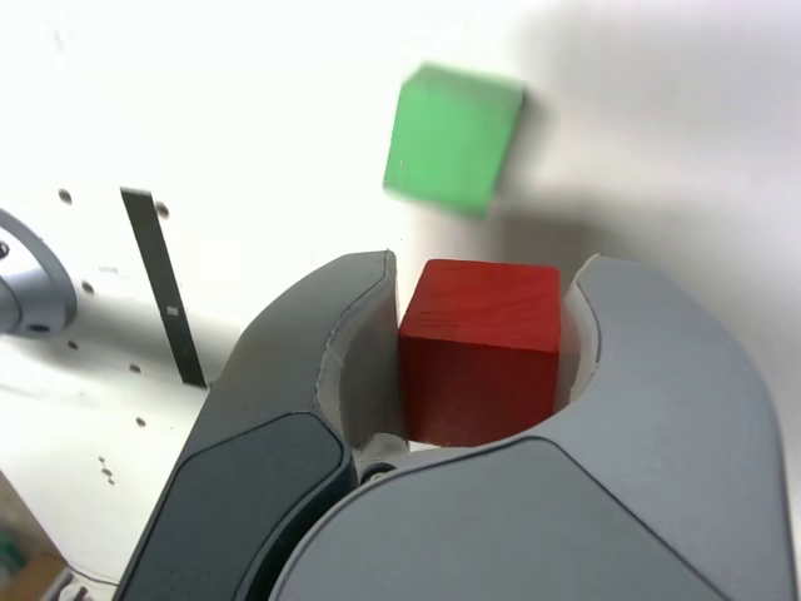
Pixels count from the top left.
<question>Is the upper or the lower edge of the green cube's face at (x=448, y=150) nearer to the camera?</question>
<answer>the upper edge</answer>
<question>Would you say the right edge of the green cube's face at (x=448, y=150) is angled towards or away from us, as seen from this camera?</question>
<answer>towards us</answer>
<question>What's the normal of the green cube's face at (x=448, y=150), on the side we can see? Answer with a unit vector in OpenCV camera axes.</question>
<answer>(-0.24, 0.54, -0.81)</answer>
